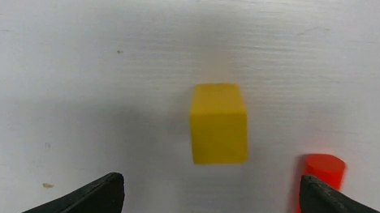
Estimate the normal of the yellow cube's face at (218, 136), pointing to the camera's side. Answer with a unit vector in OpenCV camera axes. x=-0.04, y=0.29, z=-0.95
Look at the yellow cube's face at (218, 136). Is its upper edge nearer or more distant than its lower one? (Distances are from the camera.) Nearer.
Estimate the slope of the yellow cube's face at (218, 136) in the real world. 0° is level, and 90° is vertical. 2°.
